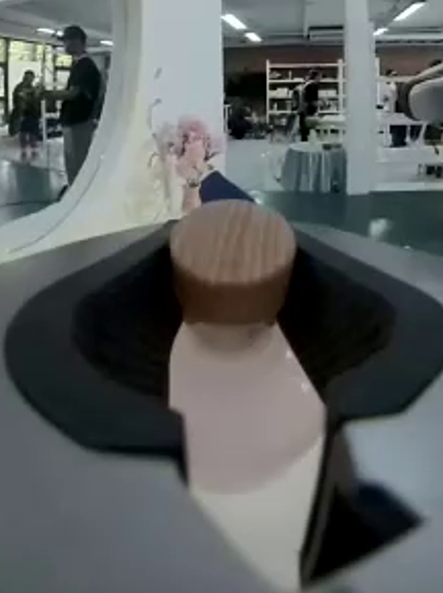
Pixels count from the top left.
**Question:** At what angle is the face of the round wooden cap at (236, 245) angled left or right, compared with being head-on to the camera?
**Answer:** Right by 5°

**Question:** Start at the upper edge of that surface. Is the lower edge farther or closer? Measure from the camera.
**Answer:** Closer

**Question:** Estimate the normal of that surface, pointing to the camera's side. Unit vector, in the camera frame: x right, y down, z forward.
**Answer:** [0.04, -0.49, -0.87]

